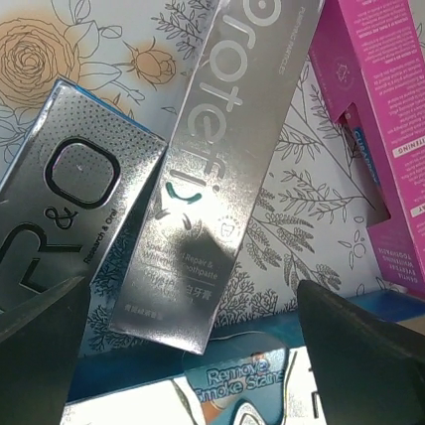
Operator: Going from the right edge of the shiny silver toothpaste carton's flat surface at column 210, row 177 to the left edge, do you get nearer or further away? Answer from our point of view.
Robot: Nearer
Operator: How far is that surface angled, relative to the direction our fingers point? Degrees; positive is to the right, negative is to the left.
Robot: 15
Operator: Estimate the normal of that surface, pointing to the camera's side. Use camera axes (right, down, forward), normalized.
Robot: (0.23, 0.06, -0.97)
